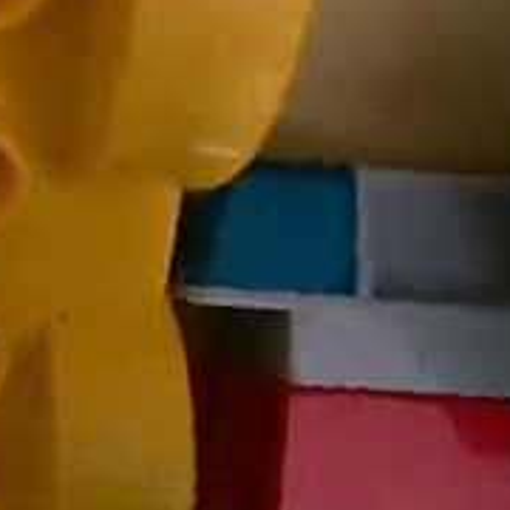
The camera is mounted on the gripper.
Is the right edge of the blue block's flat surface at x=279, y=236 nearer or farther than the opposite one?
Farther
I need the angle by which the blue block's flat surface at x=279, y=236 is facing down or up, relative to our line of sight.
Up by 12 deg
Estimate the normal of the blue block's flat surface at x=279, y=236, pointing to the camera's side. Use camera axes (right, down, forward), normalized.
x=0.32, y=-0.18, z=-0.93
